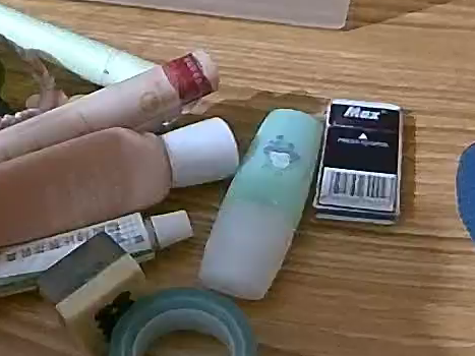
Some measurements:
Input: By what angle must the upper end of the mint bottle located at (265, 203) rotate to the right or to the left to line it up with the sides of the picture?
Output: turn it left by 21 deg
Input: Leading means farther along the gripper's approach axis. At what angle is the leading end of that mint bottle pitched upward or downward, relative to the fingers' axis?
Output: up by 23 deg
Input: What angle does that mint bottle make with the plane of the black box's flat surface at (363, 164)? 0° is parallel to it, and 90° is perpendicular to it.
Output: 1 deg
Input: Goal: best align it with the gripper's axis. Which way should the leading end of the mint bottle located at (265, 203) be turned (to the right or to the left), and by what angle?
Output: turn it left by 23 deg
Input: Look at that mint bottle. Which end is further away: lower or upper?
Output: upper
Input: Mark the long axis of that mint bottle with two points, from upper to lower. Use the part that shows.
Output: (299, 109) and (228, 295)
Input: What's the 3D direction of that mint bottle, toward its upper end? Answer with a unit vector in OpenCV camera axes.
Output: [0.32, -0.79, 0.53]
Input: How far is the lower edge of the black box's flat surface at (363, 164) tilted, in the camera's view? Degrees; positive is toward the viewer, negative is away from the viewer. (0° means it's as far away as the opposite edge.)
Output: 37
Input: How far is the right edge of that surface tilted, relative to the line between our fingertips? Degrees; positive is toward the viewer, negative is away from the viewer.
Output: 2
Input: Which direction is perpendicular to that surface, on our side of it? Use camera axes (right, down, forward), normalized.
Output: [0.02, -0.57, -0.82]
